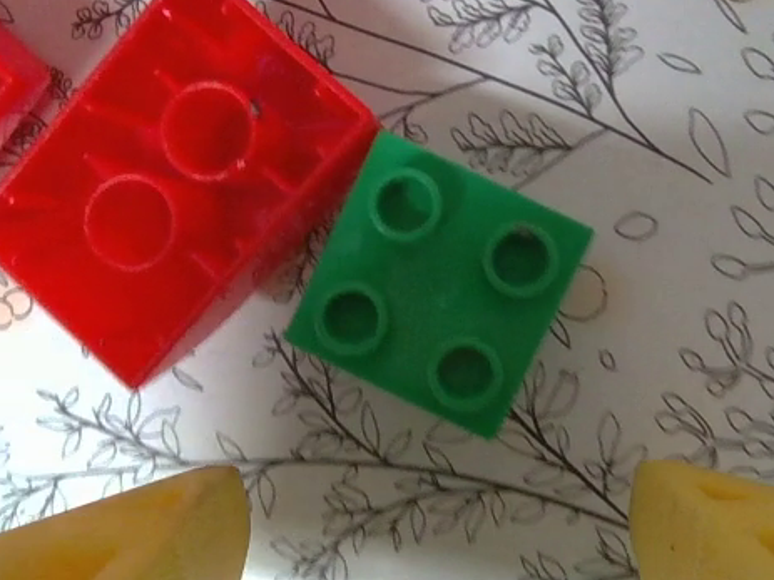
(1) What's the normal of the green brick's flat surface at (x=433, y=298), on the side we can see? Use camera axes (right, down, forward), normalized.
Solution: (-0.15, 0.09, -0.98)
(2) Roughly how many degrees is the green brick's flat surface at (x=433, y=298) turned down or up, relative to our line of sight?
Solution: 6 deg down
